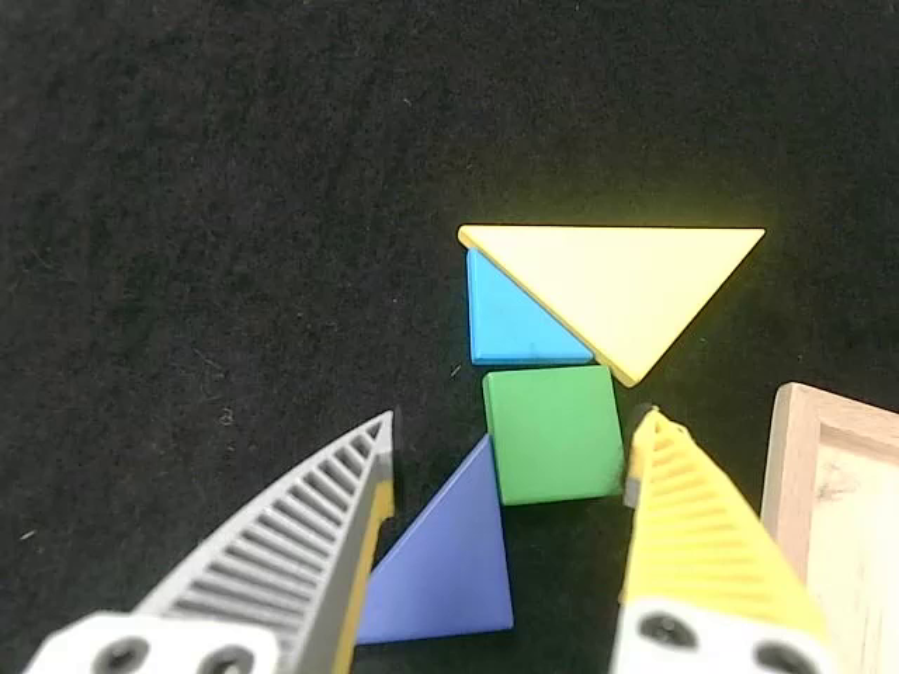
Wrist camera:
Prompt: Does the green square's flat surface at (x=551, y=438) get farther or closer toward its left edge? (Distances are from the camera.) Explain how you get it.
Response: Normal (right, down, forward): x=0.14, y=-0.30, z=-0.94
Result: closer

